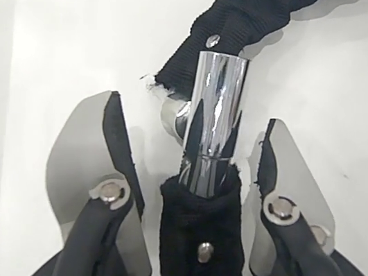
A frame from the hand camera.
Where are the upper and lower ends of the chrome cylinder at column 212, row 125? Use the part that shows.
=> column 224, row 53 and column 201, row 196
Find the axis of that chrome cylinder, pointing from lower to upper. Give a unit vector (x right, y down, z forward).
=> (0.16, -0.99, 0.00)
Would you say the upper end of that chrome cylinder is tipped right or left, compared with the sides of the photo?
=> right
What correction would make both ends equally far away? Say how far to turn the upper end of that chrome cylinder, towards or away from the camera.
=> turn it 3 degrees towards the camera
